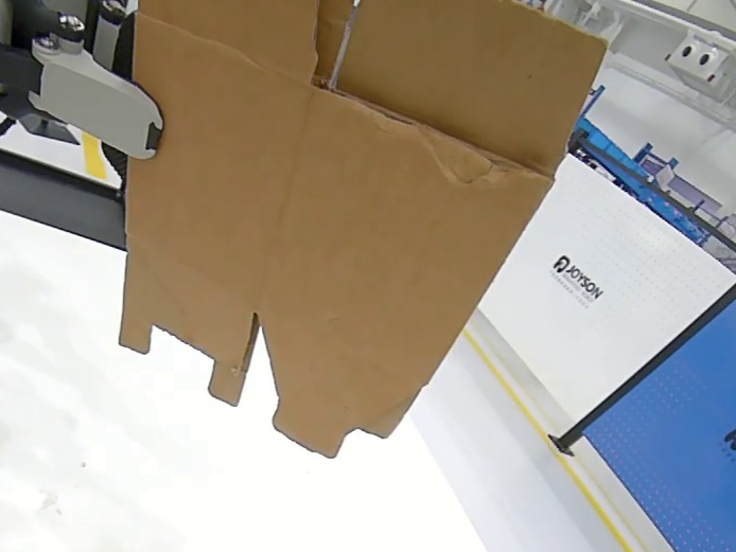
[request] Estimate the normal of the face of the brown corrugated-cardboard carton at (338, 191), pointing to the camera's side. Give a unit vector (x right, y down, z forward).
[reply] [-0.26, 0.24, -0.94]
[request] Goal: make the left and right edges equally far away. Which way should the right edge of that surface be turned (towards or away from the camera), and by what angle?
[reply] turn it 18° away from the camera
